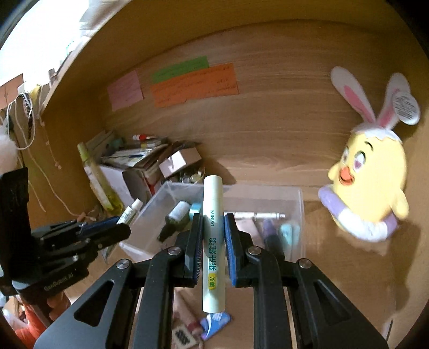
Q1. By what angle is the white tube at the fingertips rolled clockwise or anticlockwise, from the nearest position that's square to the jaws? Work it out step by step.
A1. Ends: upper <214, 175>; lower <212, 312>
Axis, lower to upper (right, down, forward): (0.01, -0.86, 0.51)
Fingers: (-0.02, -0.23, 0.97)
Result: 1° clockwise.

